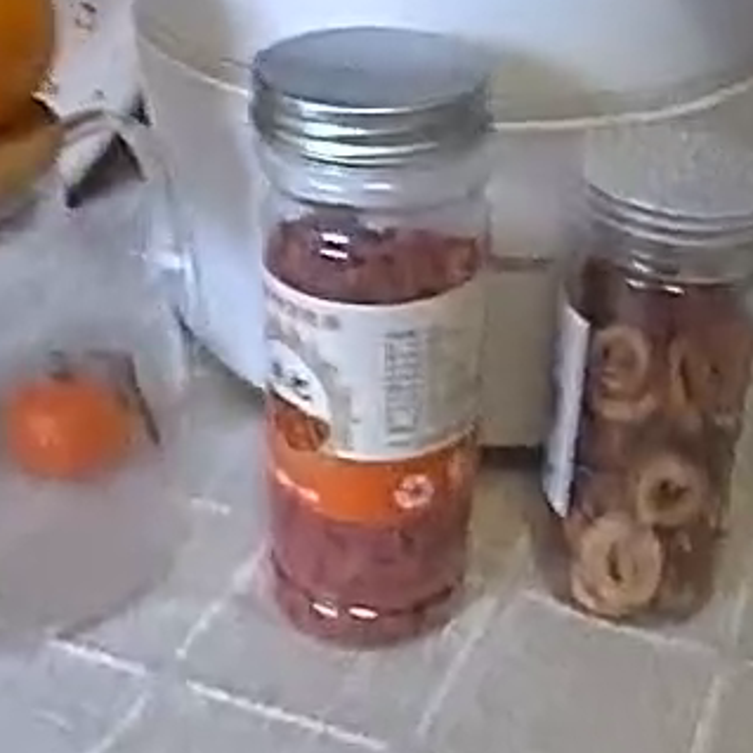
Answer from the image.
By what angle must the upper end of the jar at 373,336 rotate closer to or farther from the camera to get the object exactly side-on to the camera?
turn it farther from the camera by 27 degrees
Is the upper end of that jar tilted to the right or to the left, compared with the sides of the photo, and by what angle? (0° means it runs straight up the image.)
0 degrees
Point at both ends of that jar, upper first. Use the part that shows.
360,29 and 363,644
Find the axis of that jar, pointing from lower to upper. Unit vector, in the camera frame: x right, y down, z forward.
x=0.02, y=-0.89, z=-0.46
